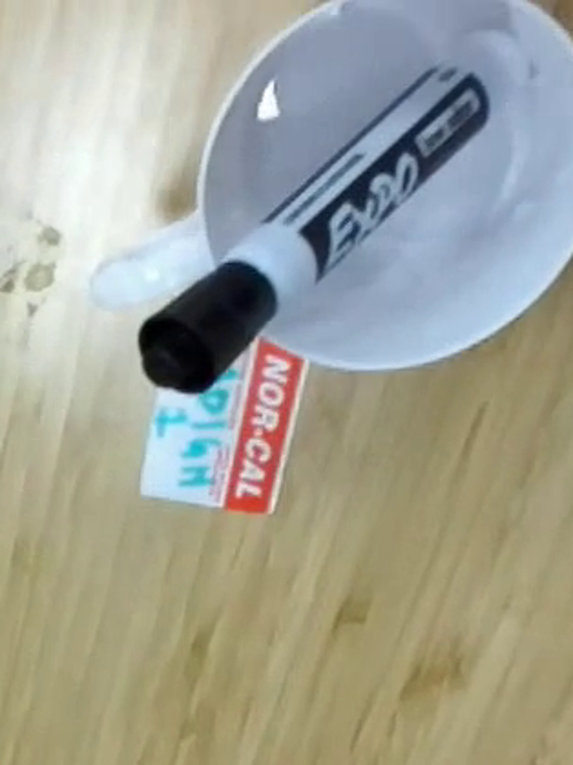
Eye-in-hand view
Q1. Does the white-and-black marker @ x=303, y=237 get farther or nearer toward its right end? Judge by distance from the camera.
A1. Farther

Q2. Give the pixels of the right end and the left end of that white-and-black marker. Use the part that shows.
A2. x=477, y=77 and x=150, y=378

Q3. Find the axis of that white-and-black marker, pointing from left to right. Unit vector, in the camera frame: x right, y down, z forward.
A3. (0.57, -0.57, 0.59)

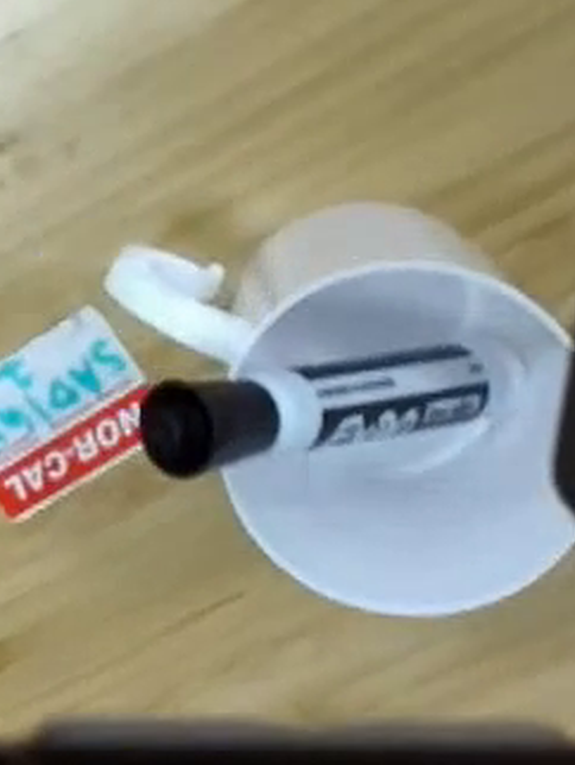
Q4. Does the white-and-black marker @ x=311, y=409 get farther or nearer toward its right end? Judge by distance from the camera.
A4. Farther

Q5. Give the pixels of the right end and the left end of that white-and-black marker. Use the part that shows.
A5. x=490, y=381 and x=141, y=435

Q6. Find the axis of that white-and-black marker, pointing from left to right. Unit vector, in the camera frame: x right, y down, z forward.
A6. (0.68, -0.11, 0.73)

